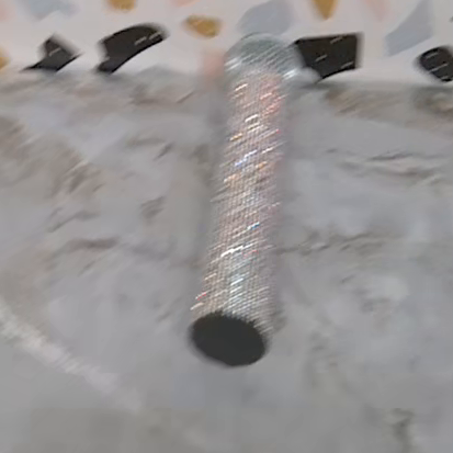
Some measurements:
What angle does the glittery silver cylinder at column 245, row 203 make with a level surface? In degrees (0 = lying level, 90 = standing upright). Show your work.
Ends: upper column 262, row 36; lower column 228, row 366
Axis, lower to upper (right, down, forward): [0.09, -0.71, 0.70]
Up: [0.17, -0.71, -0.68]
Result: 3°
